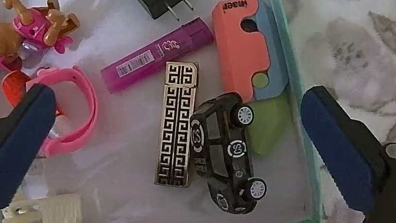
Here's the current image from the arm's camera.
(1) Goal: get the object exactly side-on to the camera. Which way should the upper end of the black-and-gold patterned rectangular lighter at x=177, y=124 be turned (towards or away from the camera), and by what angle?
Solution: Turn it 3 degrees towards the camera.
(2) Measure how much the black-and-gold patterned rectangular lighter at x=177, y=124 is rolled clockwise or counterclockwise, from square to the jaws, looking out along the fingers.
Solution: 8 degrees clockwise.
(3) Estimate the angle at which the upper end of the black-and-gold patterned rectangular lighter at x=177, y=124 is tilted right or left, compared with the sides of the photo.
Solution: 6 degrees right.
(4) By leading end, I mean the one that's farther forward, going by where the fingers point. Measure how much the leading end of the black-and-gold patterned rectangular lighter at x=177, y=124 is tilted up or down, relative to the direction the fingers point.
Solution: 49 degrees up.
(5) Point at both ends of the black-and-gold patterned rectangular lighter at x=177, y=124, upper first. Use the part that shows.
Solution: x=183, y=62 and x=170, y=186
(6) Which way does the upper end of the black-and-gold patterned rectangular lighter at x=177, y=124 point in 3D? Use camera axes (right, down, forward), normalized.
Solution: [0.08, -0.99, 0.10]
